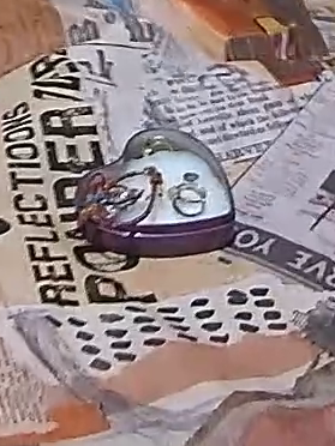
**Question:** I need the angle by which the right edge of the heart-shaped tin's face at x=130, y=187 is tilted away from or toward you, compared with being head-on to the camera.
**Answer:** Away from me by 4 degrees.

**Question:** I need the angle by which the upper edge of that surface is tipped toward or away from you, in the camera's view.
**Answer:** Away from me by 45 degrees.

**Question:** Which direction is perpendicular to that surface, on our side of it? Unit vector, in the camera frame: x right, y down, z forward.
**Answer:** (0.08, -0.67, -0.74)

